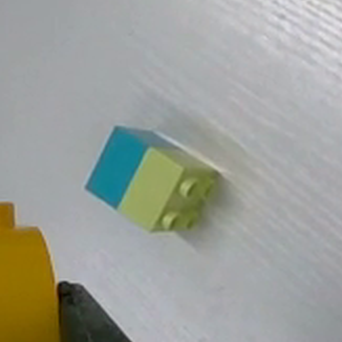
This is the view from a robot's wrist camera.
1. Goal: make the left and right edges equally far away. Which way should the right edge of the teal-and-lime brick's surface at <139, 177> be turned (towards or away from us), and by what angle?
Turn it away from us by 29 degrees.
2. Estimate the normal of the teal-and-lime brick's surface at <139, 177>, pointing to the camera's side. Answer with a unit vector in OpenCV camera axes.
x=-0.45, y=-0.05, z=-0.89
